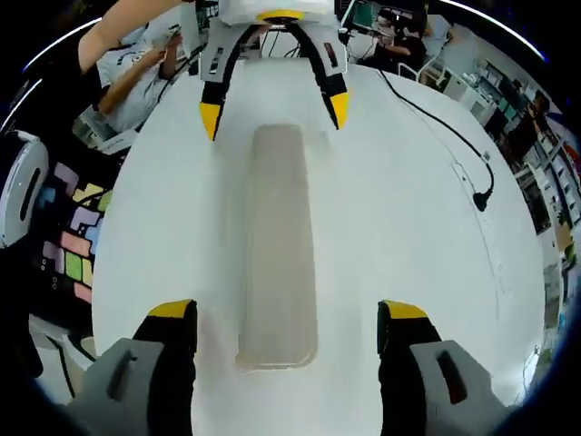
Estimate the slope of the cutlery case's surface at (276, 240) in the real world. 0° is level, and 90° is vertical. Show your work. Normal (right, down, forward): x=0.11, y=-0.44, z=-0.89
Up: x=0.06, y=-0.44, z=-0.89
Result: 3°
